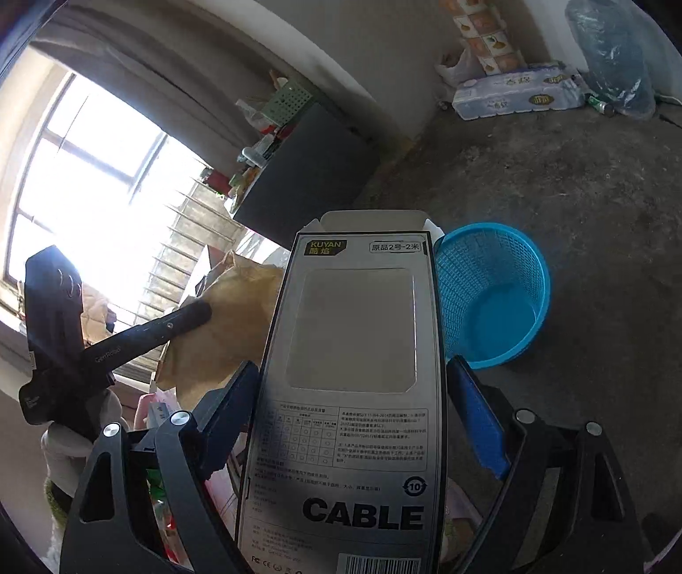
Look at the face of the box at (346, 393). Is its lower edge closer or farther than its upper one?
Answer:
closer
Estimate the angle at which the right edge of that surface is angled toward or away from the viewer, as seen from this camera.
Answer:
10° toward the viewer
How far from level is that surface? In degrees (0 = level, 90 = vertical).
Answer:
32°
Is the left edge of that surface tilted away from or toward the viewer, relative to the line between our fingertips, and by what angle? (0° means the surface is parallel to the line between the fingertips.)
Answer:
9° away from the viewer
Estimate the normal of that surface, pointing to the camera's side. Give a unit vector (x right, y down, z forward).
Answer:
x=-0.19, y=-0.57, z=-0.80
